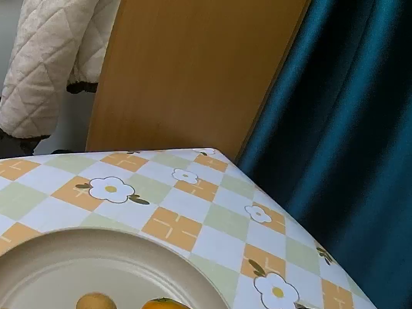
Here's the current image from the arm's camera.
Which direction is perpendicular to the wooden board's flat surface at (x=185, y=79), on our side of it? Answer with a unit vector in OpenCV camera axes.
x=0.11, y=0.42, z=-0.90
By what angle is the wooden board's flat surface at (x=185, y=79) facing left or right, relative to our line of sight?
right by 3°
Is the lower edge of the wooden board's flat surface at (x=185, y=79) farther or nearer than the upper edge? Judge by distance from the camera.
farther
